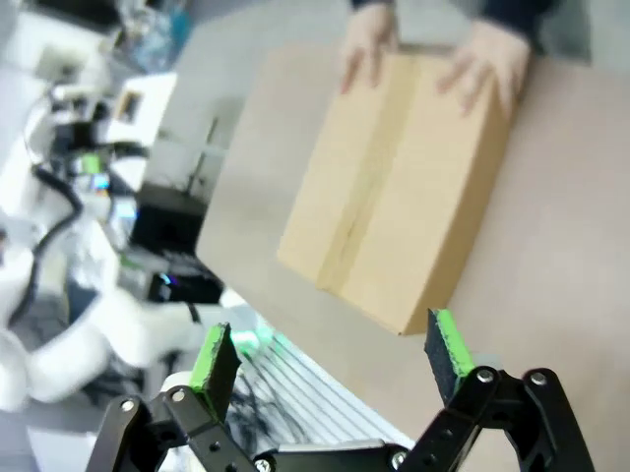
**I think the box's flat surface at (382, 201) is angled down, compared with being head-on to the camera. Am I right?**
No

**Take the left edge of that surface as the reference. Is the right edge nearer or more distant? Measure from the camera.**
Nearer

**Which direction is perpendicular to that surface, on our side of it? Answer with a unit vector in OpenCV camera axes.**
x=-0.66, y=-0.15, z=-0.73

